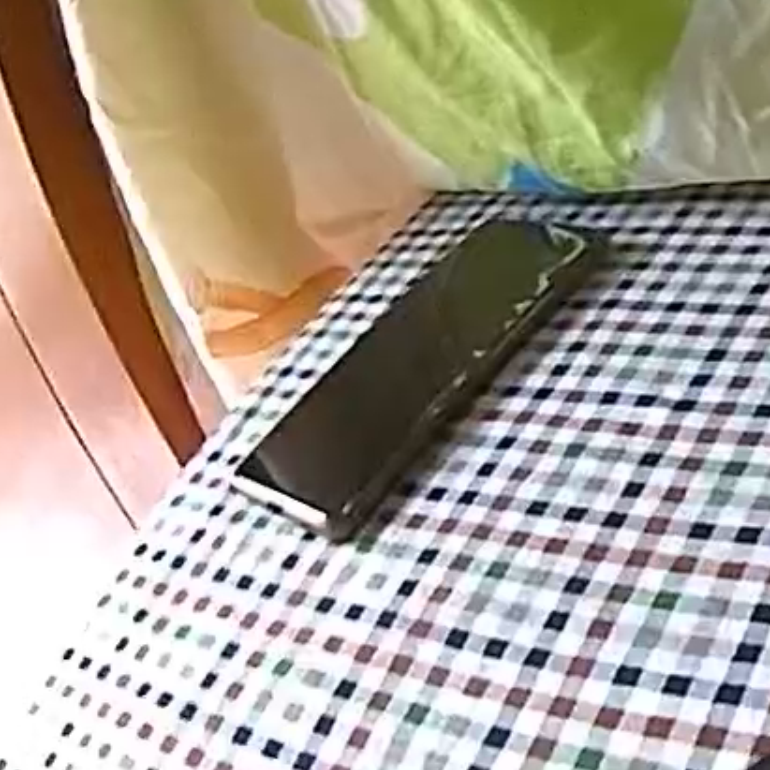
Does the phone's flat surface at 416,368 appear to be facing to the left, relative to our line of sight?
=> Yes.
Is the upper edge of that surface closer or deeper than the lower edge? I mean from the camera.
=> Deeper.
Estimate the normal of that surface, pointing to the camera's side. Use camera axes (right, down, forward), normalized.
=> [-0.45, -0.75, -0.48]
